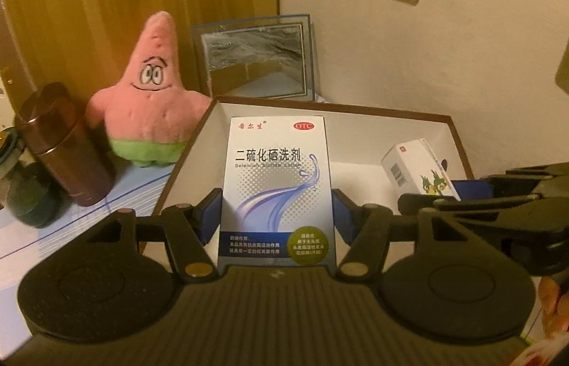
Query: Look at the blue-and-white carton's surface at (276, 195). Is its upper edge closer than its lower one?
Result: no
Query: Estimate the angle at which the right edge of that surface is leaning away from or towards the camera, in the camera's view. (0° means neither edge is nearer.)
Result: towards by 2°
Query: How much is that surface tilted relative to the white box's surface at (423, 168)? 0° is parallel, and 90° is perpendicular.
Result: 8°
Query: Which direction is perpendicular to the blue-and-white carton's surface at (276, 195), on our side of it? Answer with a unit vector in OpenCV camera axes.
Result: x=0.00, y=-0.37, z=-0.93
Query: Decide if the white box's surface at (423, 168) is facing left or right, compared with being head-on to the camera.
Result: right
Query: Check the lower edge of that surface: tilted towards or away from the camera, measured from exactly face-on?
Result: towards
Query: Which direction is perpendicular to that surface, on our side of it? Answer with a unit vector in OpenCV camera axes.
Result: x=0.11, y=-0.44, z=-0.89
